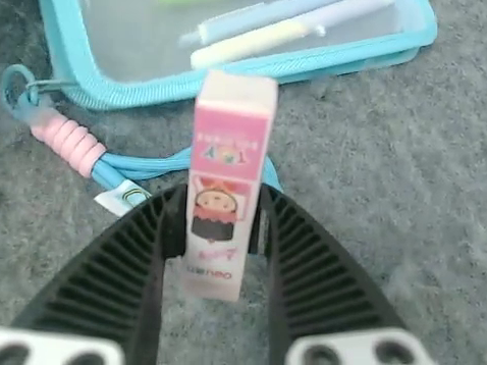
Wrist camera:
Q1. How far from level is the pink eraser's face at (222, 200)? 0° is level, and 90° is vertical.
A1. 60°.

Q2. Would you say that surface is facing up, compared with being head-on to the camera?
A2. Nope.

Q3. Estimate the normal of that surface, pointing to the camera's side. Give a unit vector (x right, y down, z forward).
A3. [-0.09, 0.62, -0.78]

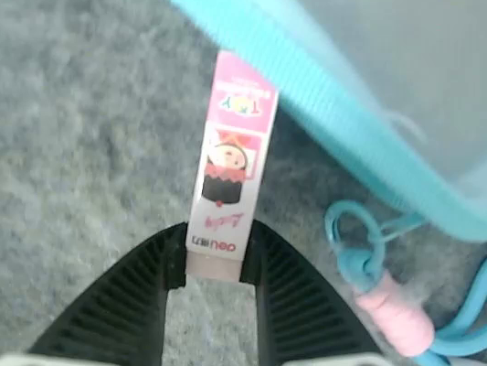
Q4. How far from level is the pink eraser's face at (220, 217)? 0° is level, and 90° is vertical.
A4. 7°.

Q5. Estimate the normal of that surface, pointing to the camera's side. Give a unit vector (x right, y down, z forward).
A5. [-0.09, 0.38, -0.92]

